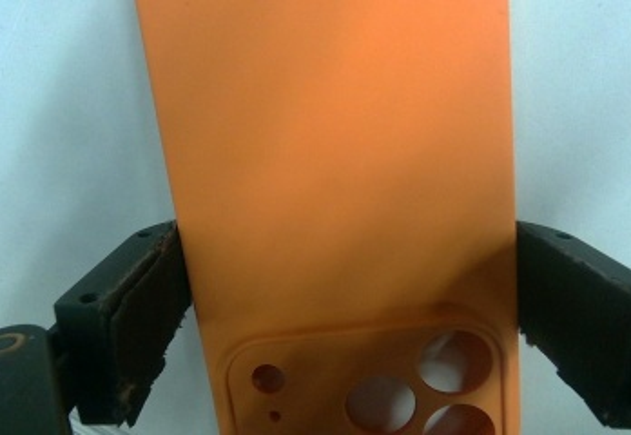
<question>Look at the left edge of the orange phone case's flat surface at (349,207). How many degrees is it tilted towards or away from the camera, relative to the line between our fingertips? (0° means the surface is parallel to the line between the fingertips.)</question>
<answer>Away by 1°</answer>
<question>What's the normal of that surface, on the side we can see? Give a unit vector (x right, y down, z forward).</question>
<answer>x=-0.02, y=0.16, z=-0.99</answer>
